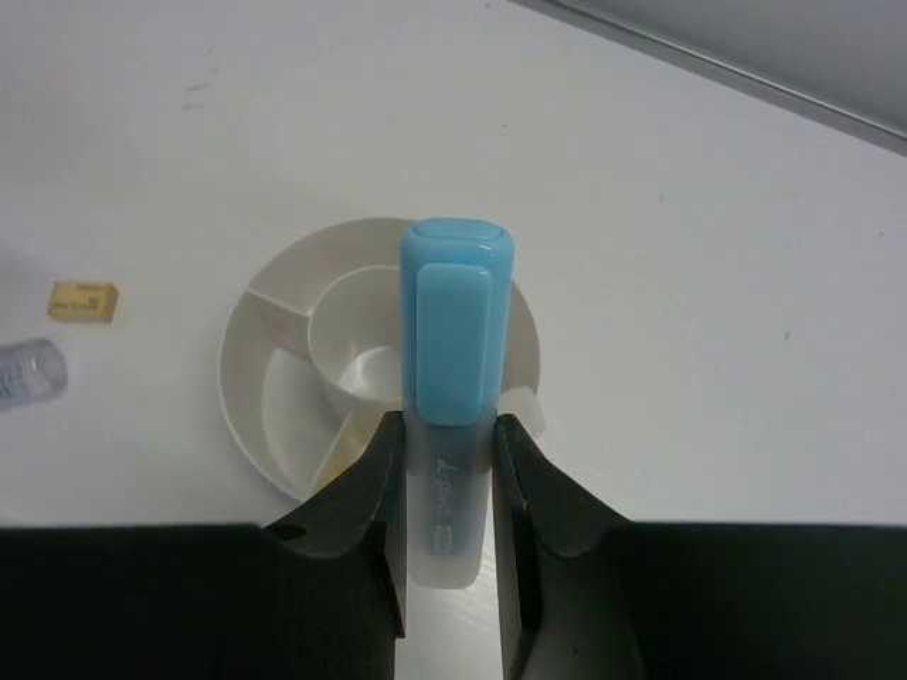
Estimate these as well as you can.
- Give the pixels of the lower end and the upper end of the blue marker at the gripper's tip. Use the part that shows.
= (447, 586) and (454, 218)
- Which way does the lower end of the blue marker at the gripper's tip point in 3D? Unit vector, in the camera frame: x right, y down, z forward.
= [-0.02, 0.84, 0.54]
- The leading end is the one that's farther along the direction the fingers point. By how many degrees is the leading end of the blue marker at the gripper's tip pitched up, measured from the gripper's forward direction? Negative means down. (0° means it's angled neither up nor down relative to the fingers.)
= 75
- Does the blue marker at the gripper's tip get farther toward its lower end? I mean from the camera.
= yes
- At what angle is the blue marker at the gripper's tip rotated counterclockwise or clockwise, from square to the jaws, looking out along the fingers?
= clockwise by 2°
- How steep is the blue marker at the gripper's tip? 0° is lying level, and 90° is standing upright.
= 56°
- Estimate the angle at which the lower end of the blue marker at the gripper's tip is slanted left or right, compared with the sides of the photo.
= left by 1°
